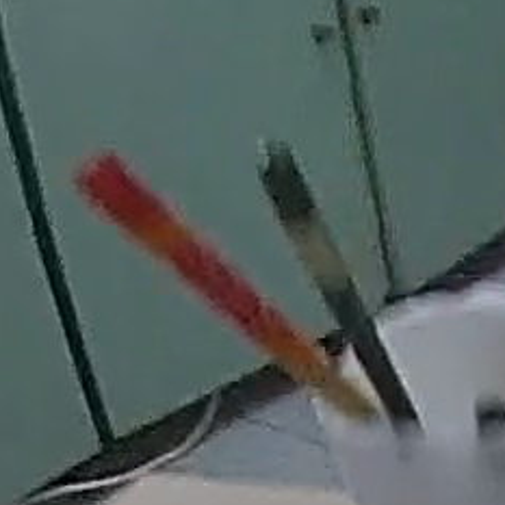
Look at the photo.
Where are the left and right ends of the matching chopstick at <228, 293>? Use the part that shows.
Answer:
<84, 163> and <375, 422>
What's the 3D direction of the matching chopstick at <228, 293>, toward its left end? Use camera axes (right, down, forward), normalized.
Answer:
x=-0.70, y=-0.63, z=-0.35
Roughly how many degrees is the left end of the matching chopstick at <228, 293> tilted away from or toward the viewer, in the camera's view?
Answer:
21° toward the viewer
